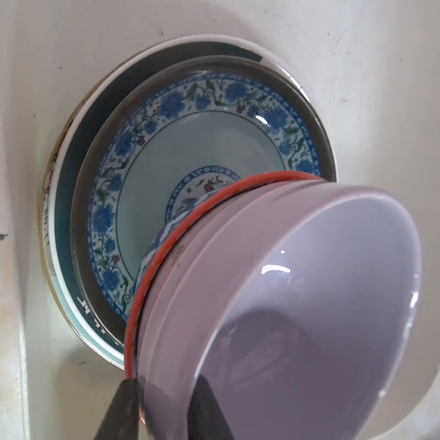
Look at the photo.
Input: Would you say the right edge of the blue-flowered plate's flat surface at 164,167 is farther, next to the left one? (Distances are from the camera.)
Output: yes
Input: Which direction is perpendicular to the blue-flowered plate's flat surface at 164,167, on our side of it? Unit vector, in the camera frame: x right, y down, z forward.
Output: (0.48, 0.21, -0.85)
